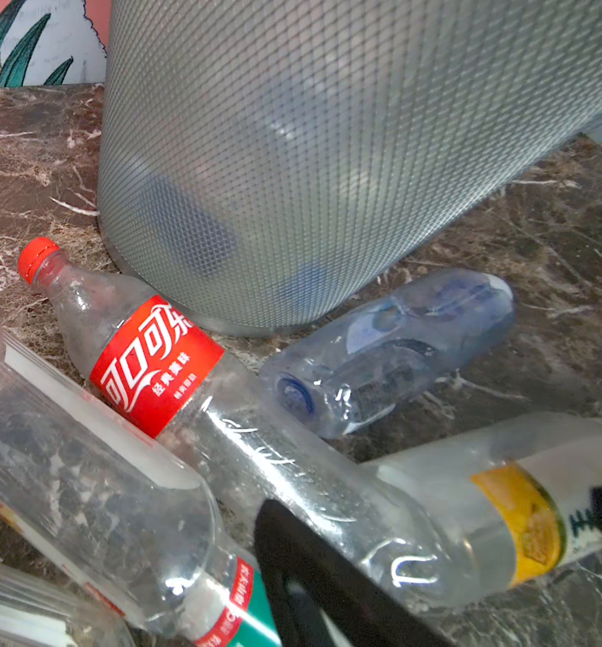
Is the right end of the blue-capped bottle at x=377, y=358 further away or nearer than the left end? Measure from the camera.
Further away
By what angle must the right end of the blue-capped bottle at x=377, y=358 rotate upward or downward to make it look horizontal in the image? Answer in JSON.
{"turn": "down", "degrees": 29}
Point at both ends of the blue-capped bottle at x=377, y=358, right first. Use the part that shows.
x=507, y=284 and x=279, y=413
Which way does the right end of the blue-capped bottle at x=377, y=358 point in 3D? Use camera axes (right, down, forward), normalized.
x=0.65, y=-0.36, z=0.67
